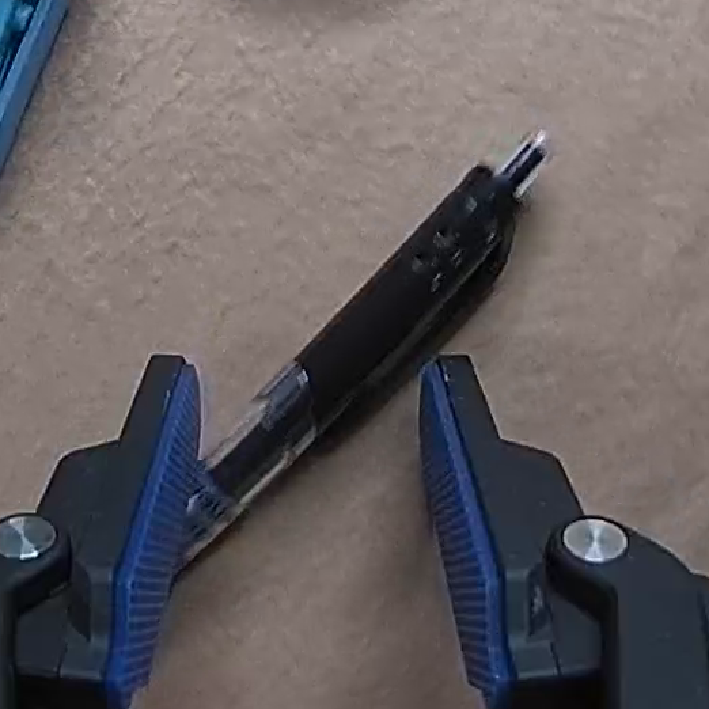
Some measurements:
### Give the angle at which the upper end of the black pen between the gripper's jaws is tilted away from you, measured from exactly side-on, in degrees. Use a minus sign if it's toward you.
1

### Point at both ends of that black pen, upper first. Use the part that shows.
[553, 143] and [164, 541]

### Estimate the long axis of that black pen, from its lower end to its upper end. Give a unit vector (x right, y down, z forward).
(0.70, -0.72, 0.01)

